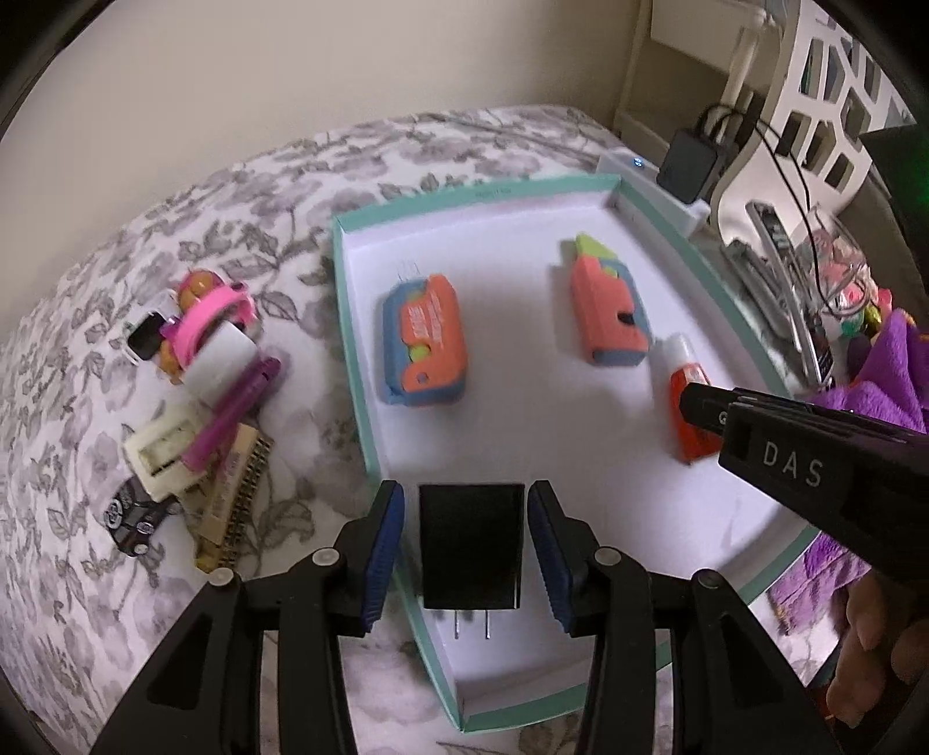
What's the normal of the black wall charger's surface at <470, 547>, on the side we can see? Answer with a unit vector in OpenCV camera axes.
[0.03, -0.30, -0.96]
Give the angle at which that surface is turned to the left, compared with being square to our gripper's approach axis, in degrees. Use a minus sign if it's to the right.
-1
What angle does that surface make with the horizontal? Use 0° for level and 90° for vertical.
11 degrees.
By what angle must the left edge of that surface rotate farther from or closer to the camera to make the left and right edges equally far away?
Turn it 2 degrees farther from the camera.
